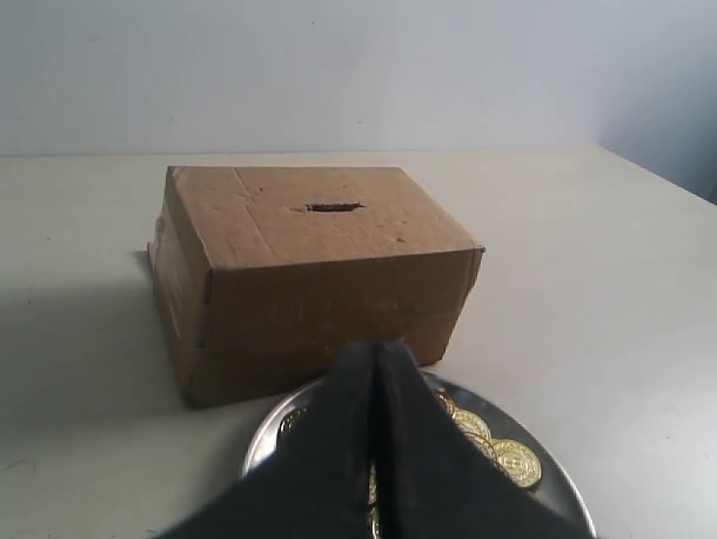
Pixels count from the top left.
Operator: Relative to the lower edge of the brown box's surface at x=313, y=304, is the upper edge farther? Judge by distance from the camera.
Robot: no
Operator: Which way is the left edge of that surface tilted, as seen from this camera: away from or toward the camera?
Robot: toward
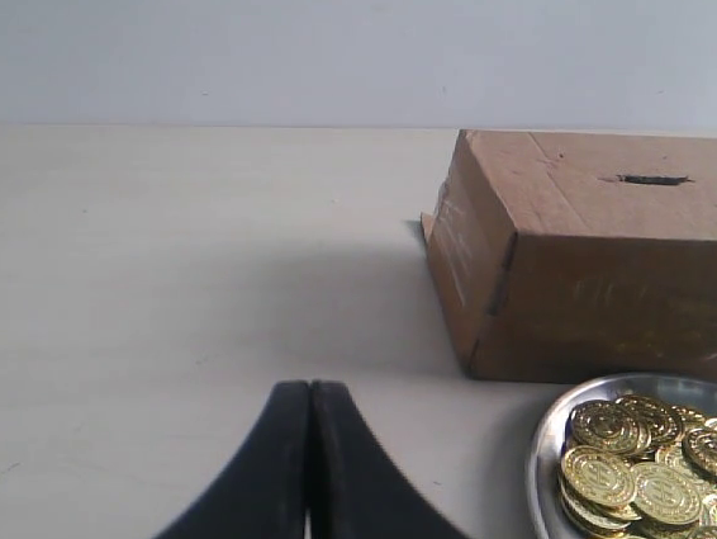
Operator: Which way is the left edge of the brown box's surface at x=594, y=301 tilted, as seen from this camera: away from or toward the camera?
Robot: toward
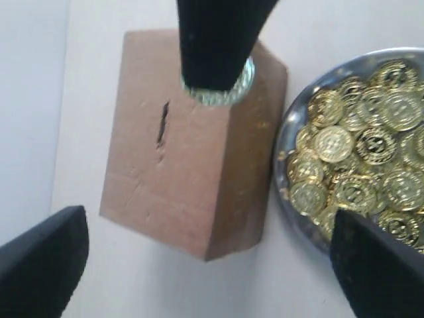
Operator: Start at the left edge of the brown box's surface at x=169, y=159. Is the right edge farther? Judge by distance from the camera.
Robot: no
